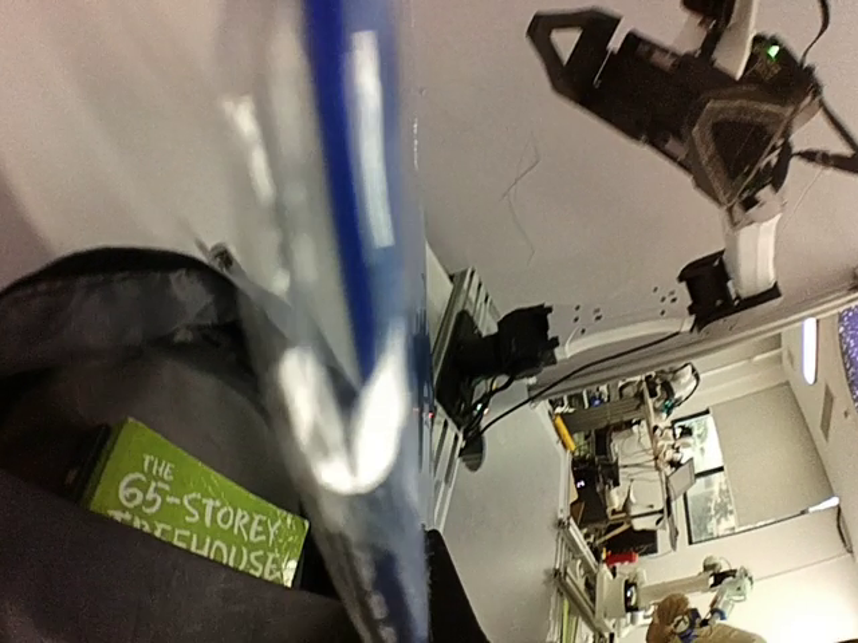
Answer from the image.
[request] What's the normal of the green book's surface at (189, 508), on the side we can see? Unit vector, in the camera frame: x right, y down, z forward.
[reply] x=0.85, y=-0.35, z=-0.39
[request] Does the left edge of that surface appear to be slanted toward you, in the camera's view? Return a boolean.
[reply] true
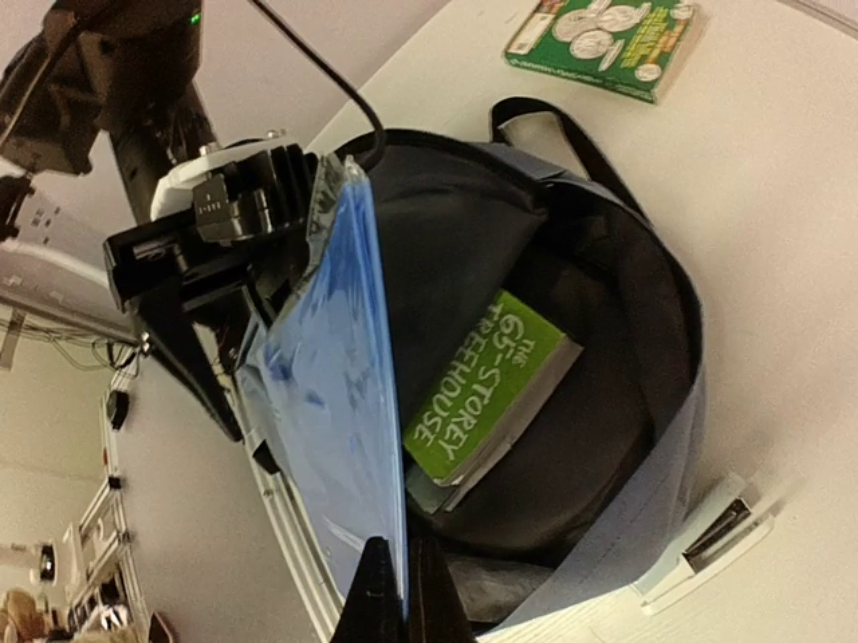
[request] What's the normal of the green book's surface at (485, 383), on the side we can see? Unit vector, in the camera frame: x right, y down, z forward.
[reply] x=-0.50, y=-0.25, z=-0.83
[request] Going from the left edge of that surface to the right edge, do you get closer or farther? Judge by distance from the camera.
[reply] closer
